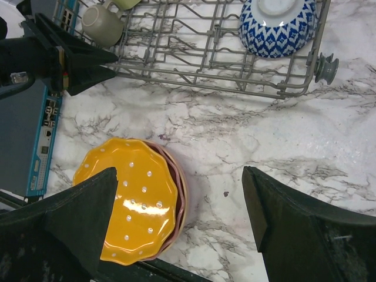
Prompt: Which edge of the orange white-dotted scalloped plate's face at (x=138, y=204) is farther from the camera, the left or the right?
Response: Left

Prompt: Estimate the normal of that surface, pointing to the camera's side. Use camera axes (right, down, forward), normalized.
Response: [-0.32, -0.10, -0.94]

